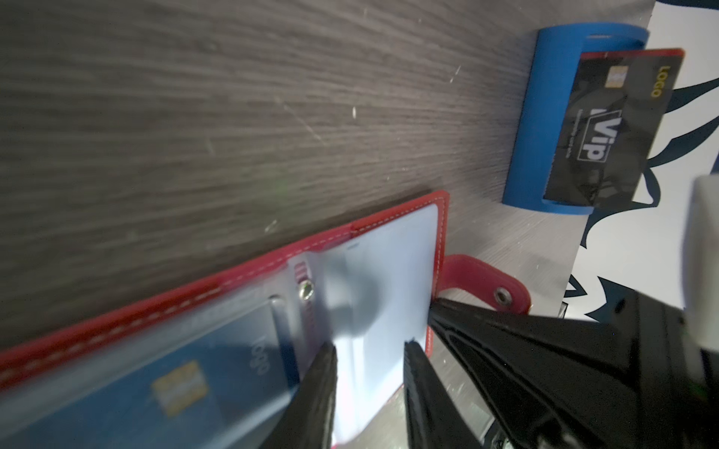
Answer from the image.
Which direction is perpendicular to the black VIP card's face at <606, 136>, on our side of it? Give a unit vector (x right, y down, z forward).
x=-0.31, y=0.27, z=-0.91
